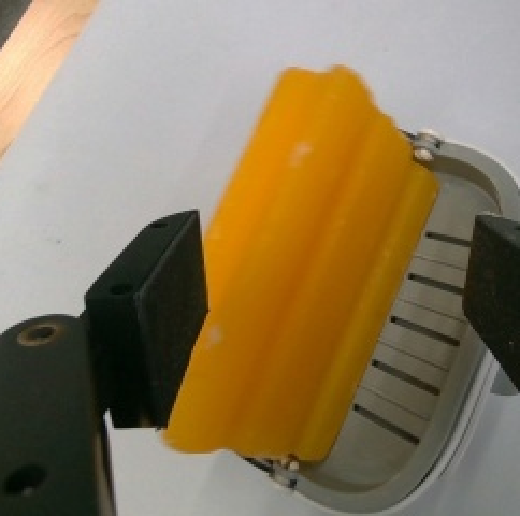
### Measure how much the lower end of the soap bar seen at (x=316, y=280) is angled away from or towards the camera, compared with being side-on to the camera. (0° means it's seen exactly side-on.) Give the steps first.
Ends: lower (x=230, y=474); upper (x=398, y=91)
Axis, upper to lower (right, down, forward): (-0.41, 0.91, -0.02)
Result: 2 degrees towards.

